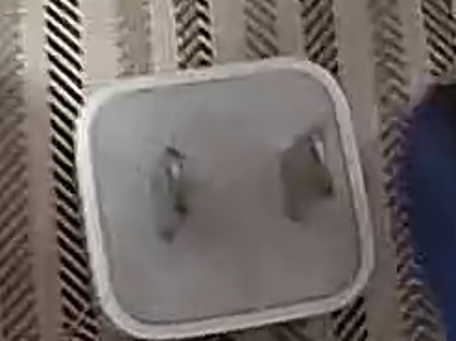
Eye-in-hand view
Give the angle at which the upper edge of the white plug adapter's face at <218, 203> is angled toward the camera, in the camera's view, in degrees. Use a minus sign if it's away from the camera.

-1

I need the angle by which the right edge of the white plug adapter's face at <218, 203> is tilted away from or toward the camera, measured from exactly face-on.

5° away

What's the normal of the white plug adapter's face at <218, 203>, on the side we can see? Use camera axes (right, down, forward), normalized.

x=0.10, y=-0.05, z=-0.99

